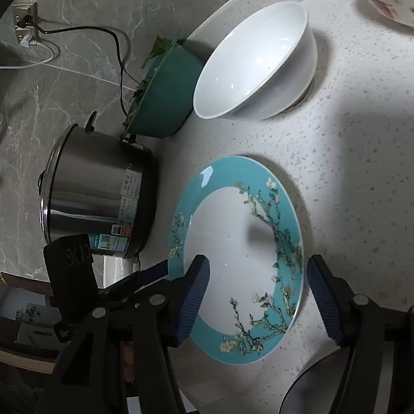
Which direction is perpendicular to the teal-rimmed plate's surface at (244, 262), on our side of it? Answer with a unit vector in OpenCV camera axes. (-0.84, -0.16, -0.52)
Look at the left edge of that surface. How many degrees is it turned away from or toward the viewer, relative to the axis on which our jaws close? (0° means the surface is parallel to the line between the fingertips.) Away by 44 degrees
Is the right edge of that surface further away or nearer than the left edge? Nearer
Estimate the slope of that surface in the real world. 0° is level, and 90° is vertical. 1 degree
